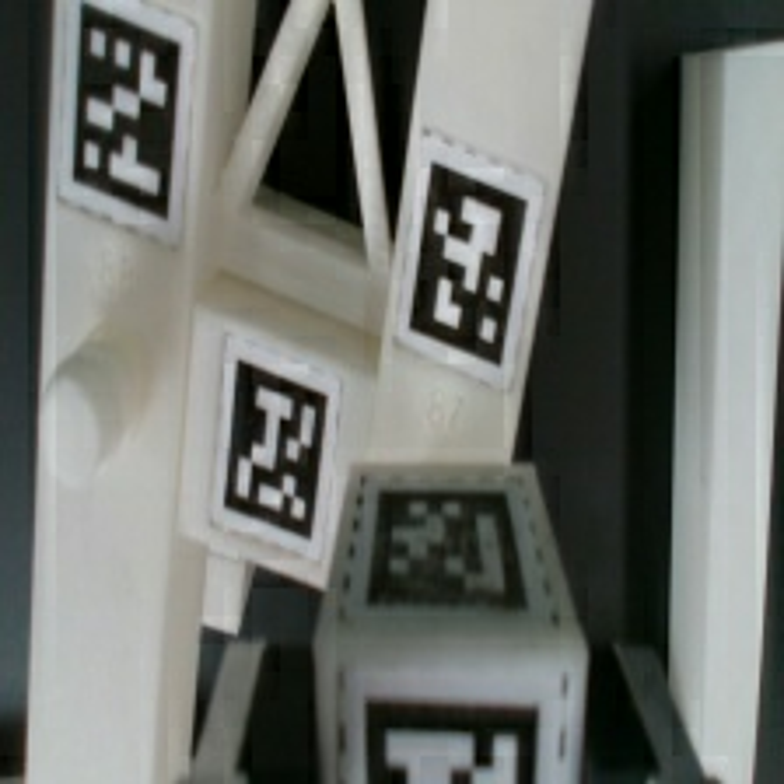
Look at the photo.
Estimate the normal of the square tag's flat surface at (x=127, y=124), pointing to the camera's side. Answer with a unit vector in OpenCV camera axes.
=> [-0.01, 0.27, -0.96]
